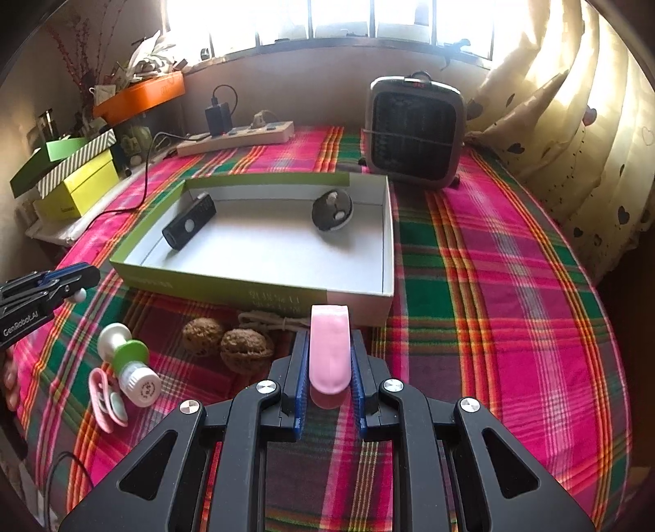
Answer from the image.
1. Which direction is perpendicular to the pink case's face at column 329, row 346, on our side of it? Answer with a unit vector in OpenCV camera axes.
x=-0.01, y=-0.63, z=-0.78
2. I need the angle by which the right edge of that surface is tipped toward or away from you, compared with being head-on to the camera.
0°.
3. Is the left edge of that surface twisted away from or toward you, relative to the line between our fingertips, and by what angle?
Away by 1°.
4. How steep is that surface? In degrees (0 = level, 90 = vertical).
5°.
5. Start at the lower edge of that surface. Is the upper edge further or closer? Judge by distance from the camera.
Further.
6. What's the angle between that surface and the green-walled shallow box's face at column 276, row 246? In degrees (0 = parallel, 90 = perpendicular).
4°.
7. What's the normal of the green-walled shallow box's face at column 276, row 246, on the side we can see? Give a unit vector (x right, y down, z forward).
x=-0.04, y=-0.68, z=-0.74
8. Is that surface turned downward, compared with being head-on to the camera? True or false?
False.
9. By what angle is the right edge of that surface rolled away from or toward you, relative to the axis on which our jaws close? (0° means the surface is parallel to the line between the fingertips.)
Toward by 3°.
